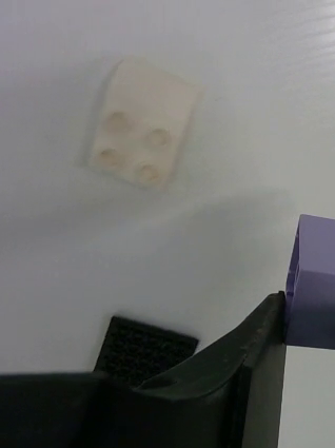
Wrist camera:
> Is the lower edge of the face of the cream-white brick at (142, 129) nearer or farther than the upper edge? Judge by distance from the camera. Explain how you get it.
Normal (right, down, forward): [-0.17, 0.35, -0.92]
Result: Farther.
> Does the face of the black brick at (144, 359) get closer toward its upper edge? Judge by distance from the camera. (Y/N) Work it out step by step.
Normal (right, down, forward): [-0.21, 0.31, -0.93]
Result: Y
